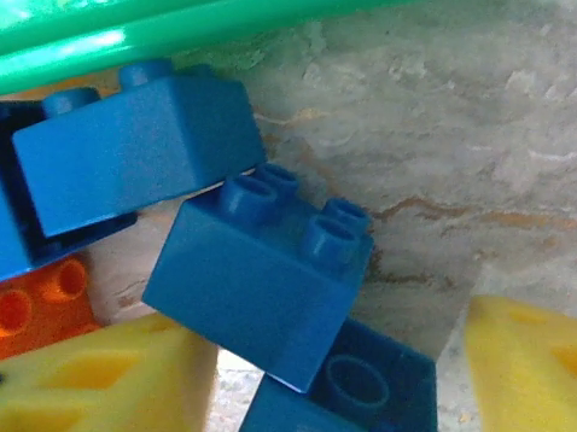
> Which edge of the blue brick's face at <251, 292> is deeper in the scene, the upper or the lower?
the lower edge
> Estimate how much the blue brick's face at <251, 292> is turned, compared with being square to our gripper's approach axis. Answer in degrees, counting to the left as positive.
8
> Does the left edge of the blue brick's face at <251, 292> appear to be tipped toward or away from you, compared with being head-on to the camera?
away from me
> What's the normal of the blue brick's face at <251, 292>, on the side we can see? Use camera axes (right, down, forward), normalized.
(-0.24, 0.17, -0.96)
